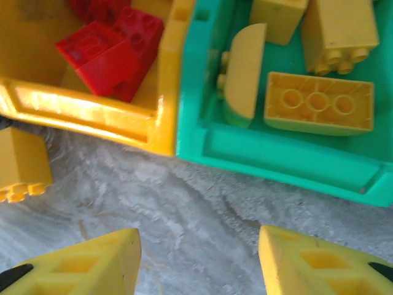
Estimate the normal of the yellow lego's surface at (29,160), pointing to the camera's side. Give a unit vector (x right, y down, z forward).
(0.95, -0.31, -0.03)
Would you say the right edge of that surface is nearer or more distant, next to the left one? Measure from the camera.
more distant
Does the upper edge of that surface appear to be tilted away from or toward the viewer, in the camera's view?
away
